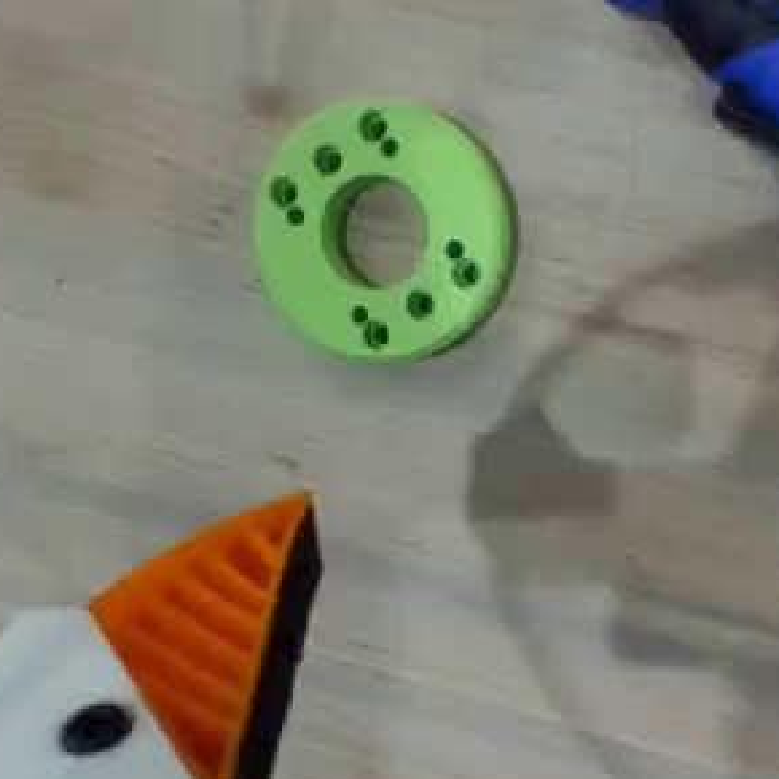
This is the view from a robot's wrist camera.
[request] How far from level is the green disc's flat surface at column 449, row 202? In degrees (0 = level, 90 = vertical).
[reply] 0 deg
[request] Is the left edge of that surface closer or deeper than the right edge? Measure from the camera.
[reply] deeper
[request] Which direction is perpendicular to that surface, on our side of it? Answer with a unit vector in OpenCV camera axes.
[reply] x=-0.30, y=0.08, z=-0.95
